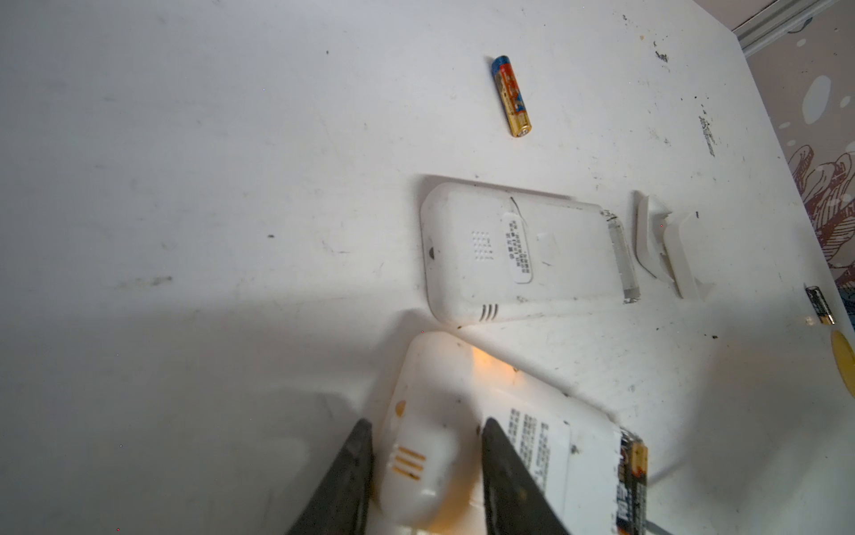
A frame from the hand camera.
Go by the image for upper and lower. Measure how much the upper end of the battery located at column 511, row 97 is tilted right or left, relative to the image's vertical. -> 18° left
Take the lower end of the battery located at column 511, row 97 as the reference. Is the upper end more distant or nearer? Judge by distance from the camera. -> more distant
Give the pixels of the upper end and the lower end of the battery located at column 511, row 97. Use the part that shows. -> column 497, row 57 and column 523, row 135
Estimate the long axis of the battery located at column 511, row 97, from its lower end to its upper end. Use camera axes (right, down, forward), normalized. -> x=-0.28, y=-0.96, z=0.10
